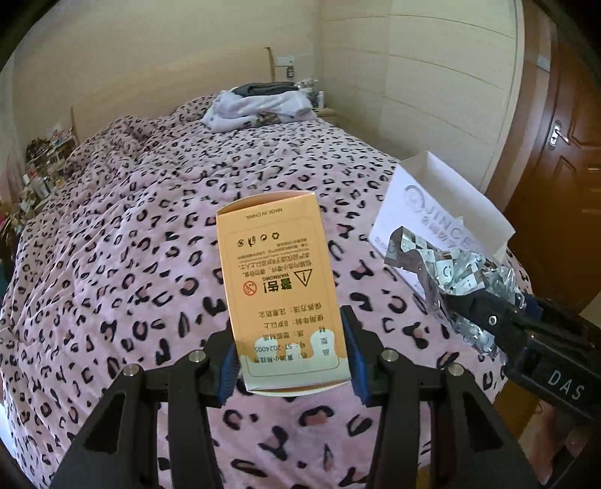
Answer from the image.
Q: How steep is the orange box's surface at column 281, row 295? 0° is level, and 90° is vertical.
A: 32°.
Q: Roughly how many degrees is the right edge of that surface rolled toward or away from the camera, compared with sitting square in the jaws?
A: 8° toward.
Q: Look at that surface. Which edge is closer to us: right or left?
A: Right.
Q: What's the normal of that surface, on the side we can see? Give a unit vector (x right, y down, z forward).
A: [-0.09, -0.18, -0.98]
